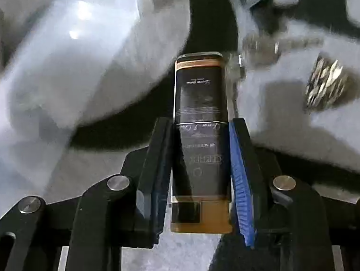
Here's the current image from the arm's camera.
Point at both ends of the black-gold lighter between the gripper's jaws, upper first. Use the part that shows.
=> (201, 52) and (200, 233)
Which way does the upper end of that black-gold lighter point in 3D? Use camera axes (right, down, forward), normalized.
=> (0.03, -0.96, 0.29)
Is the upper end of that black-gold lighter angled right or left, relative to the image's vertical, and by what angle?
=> 0 deg
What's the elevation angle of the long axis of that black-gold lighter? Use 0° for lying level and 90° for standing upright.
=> 4 deg
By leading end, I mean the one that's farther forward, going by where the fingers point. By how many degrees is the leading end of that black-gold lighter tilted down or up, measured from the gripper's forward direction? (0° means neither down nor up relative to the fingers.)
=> Up by 43 deg
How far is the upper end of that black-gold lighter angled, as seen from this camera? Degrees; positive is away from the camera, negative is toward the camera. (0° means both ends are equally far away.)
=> 17
